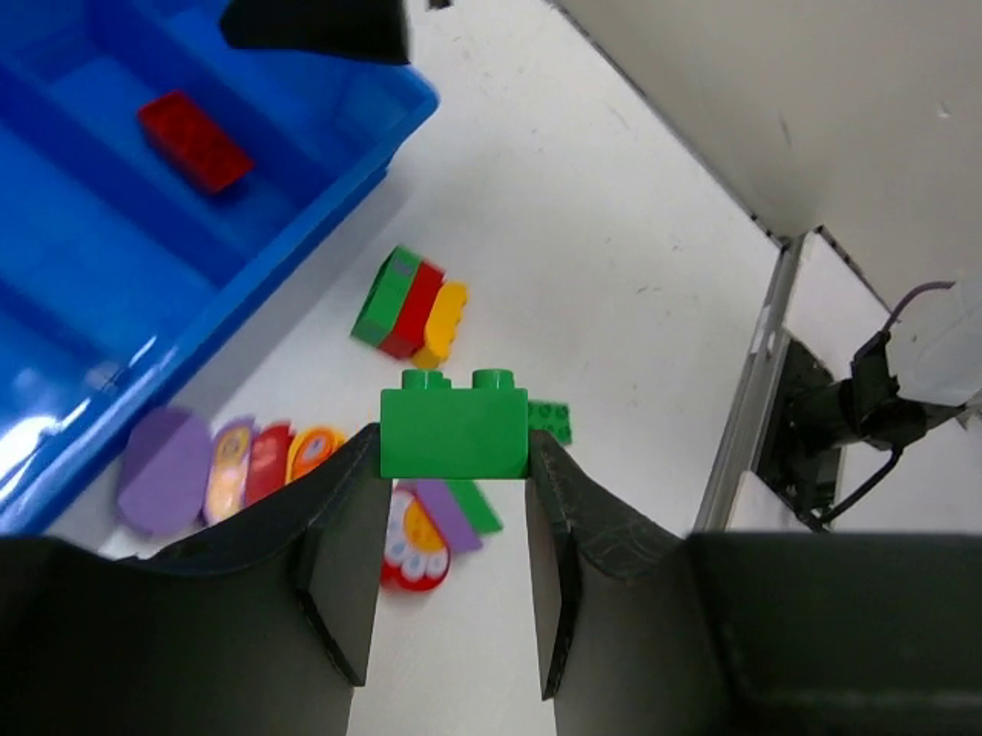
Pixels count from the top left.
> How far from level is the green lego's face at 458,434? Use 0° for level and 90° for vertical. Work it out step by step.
Normal (right, down, forward): x=-0.03, y=-0.15, z=-0.99
Up: x=0.52, y=-0.32, z=-0.79
Result: 35°.
